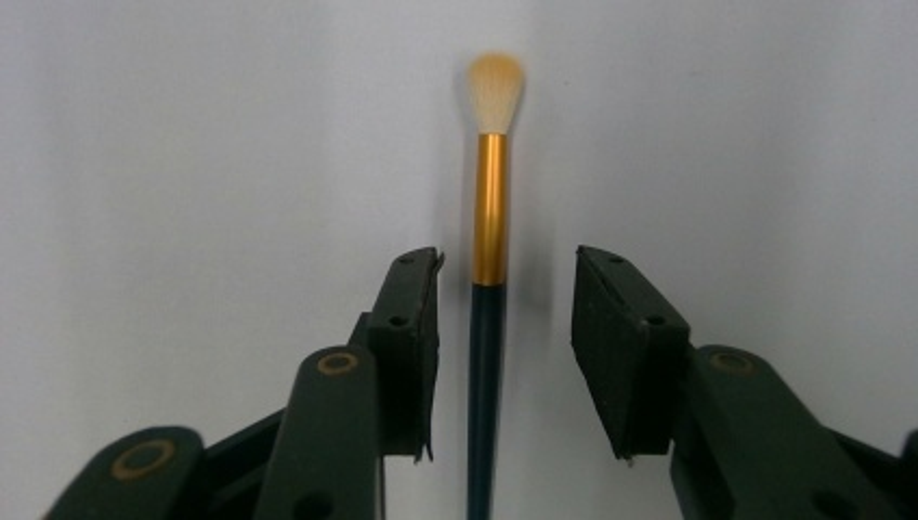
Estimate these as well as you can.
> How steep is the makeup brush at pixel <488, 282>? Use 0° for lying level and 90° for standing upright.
2 degrees
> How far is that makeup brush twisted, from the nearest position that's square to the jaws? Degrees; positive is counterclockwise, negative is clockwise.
-1
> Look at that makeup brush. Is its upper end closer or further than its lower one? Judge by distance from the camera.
closer
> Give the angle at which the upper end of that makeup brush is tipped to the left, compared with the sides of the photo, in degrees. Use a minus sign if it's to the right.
-2
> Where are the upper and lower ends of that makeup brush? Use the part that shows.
<497, 55> and <479, 519>
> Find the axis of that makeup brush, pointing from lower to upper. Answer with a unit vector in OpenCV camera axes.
[0.02, -0.97, -0.22]
